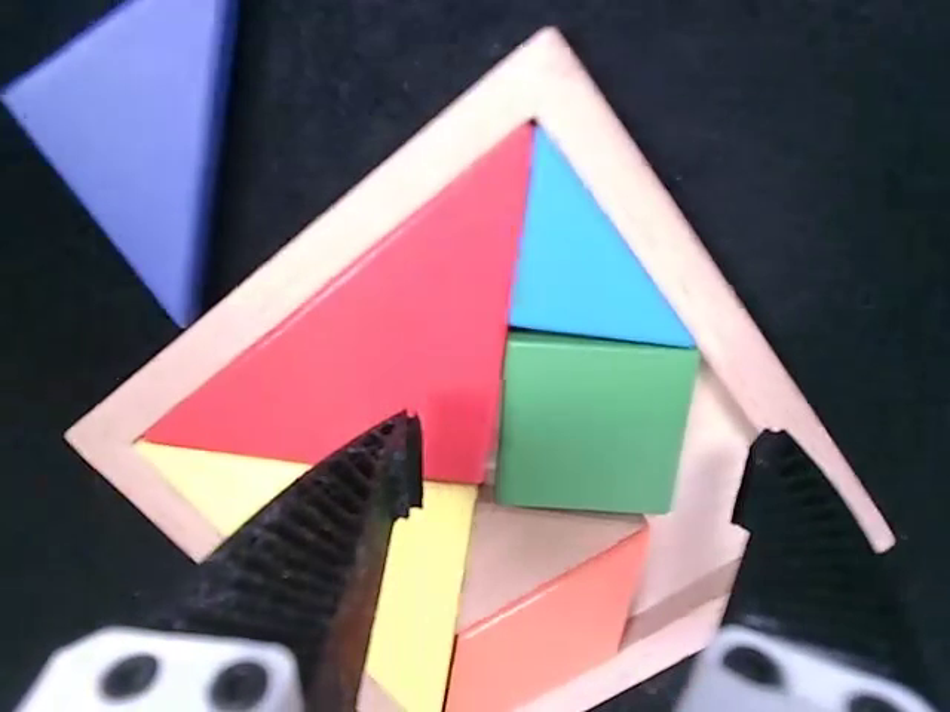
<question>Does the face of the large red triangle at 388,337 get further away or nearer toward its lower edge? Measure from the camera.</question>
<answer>Further away.</answer>
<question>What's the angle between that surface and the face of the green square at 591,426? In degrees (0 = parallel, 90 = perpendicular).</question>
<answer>1 degree.</answer>
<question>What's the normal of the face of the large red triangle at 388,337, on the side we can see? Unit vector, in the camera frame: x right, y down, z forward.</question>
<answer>x=0.00, y=0.36, z=-0.93</answer>
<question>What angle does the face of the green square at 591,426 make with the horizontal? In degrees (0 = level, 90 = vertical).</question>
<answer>1 degree.</answer>
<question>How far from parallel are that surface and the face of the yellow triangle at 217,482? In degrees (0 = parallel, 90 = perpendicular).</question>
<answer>2 degrees.</answer>
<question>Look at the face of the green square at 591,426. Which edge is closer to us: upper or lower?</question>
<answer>Upper.</answer>
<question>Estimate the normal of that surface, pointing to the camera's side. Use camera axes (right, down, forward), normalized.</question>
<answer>x=-0.01, y=0.35, z=-0.94</answer>
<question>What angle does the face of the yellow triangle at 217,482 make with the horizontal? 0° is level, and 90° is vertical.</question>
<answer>1 degree.</answer>
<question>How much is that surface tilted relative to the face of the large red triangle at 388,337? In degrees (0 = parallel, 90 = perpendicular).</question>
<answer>1 degree.</answer>
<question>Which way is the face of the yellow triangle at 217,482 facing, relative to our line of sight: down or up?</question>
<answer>Down.</answer>
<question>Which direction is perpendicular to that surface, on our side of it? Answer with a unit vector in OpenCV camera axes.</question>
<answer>x=0.02, y=0.37, z=-0.93</answer>
